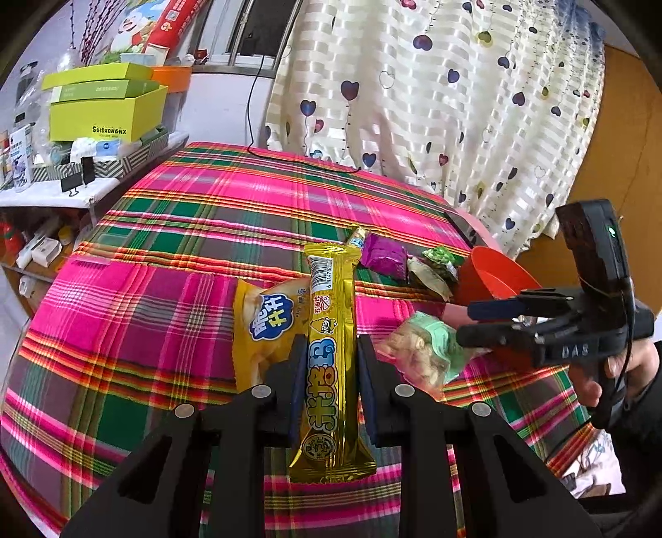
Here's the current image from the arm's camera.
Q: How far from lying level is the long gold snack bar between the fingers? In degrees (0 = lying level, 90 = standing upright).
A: 12°.
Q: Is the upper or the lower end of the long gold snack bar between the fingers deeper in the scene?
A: The upper end.
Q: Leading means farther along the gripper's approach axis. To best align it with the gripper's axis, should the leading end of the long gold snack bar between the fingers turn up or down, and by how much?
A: Turn it down by 38°.
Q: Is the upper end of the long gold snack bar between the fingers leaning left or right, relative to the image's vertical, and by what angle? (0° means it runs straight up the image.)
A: Right by 1°.
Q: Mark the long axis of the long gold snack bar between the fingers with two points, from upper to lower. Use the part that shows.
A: (333,243) and (329,484)
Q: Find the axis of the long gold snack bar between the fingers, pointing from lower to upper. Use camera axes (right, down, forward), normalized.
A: (0.01, -0.79, 0.62)
